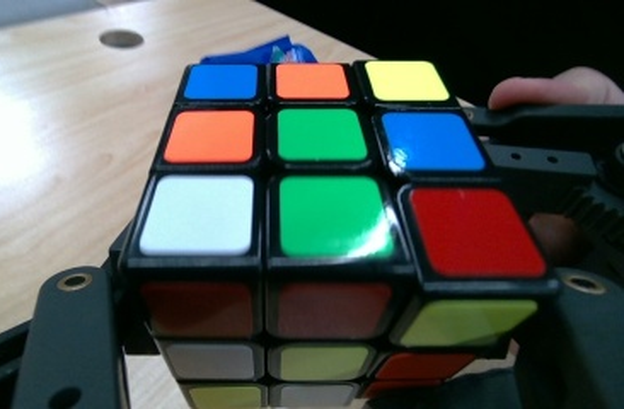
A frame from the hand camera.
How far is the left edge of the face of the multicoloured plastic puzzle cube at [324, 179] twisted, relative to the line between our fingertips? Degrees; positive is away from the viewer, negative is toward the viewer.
1
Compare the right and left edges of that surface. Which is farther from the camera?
the right edge
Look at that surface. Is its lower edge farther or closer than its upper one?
closer
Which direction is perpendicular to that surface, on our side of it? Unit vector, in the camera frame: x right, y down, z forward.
x=0.09, y=-0.65, z=-0.76
